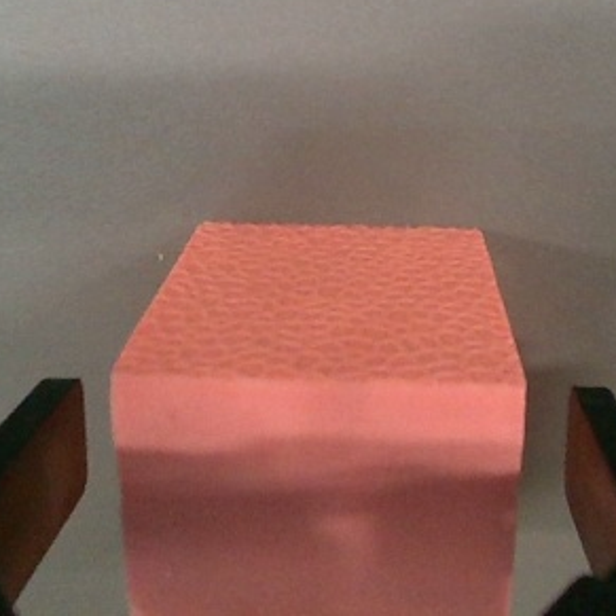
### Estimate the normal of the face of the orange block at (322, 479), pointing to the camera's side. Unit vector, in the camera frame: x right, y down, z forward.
(-0.09, 0.45, -0.89)

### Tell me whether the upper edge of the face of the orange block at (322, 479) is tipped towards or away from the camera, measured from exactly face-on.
Towards the camera.

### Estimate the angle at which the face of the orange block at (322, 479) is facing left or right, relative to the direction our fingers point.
1 deg left.

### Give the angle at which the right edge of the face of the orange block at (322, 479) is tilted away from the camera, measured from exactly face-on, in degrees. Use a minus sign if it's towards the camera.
-5

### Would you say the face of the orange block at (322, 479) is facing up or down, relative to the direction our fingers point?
Down.

